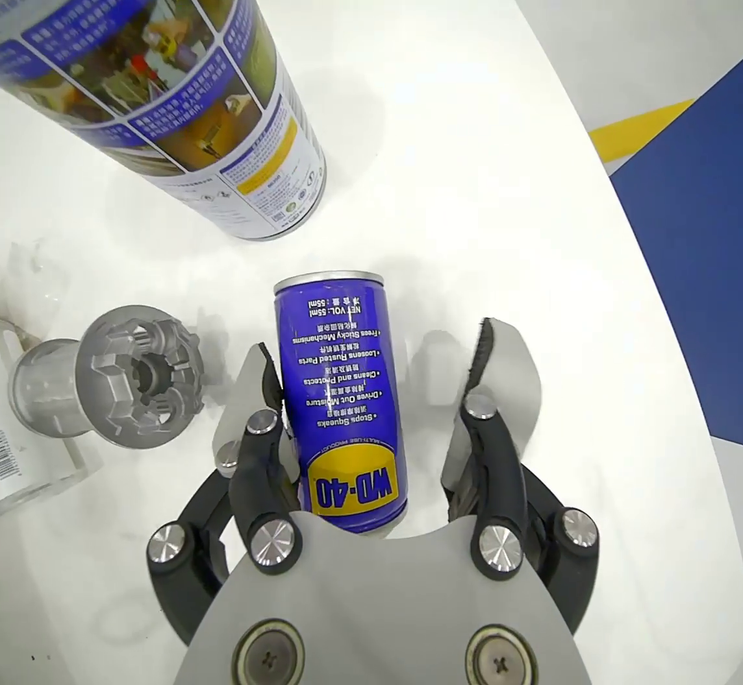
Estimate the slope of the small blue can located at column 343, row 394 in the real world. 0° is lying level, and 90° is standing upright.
1 deg

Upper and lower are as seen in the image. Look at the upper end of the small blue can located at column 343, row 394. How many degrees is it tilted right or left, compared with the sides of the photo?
7 deg left

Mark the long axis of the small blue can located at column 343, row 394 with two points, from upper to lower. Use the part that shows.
column 328, row 271 and column 361, row 533

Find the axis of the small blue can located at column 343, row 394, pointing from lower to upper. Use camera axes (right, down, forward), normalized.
[-0.13, -0.99, 0.01]

